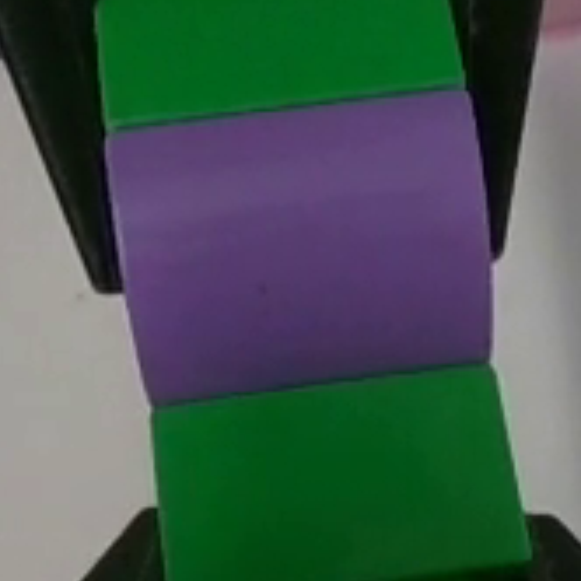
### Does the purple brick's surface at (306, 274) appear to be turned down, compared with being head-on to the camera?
yep

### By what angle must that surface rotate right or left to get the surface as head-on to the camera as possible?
turn it 5° left

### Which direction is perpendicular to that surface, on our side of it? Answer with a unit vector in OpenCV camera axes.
(0.06, 0.39, -0.92)

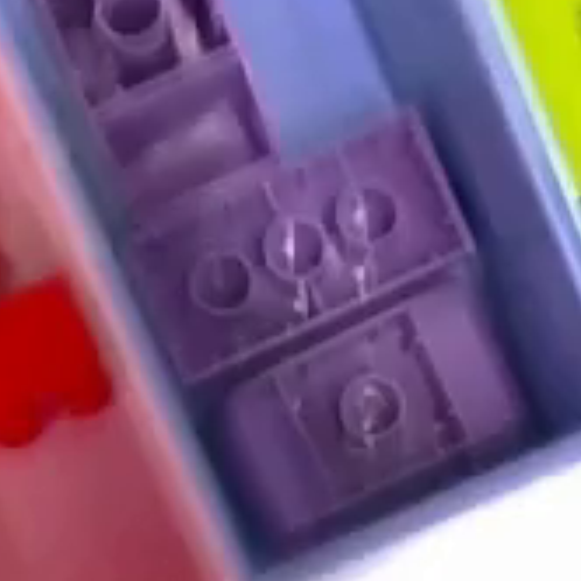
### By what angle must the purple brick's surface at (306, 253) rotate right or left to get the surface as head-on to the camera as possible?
0°

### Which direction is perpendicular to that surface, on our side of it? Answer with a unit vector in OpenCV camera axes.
(0.00, -0.23, -0.97)

